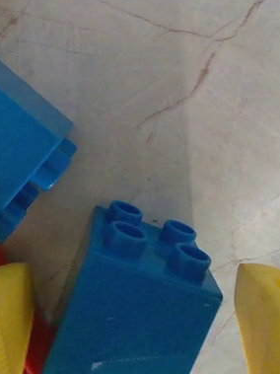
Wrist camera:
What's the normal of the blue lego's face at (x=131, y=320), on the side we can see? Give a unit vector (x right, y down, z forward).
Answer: (0.12, 0.26, -0.96)
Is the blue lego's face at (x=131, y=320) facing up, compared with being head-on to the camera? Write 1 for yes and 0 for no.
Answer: 0
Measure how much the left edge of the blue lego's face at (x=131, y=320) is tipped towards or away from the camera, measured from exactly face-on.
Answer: 6 degrees towards
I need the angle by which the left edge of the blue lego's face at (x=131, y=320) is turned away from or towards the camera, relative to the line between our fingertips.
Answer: 5 degrees towards
